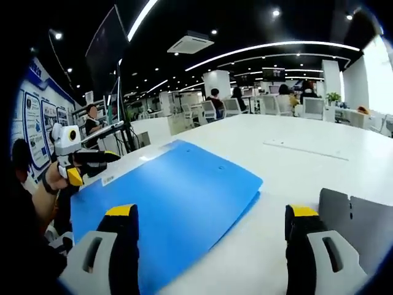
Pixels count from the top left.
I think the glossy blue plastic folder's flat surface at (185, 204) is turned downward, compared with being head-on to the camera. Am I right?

No.

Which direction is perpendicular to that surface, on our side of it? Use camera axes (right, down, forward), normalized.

x=-0.06, y=-0.80, z=-0.60

